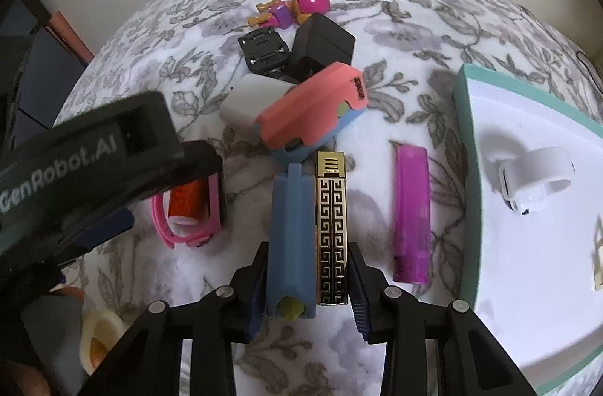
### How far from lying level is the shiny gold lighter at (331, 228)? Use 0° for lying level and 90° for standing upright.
4 deg

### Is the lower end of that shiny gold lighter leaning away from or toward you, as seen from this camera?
toward

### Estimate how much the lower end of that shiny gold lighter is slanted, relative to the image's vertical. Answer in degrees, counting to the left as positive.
-2

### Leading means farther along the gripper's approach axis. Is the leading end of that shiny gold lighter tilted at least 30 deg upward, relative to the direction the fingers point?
yes

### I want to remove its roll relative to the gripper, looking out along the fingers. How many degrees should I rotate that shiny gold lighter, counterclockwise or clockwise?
turn it 1 deg CW

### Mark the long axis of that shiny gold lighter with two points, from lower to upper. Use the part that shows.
(333, 305) and (327, 151)

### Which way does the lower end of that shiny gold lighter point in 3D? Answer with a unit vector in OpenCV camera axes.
(0.00, 0.94, -0.35)

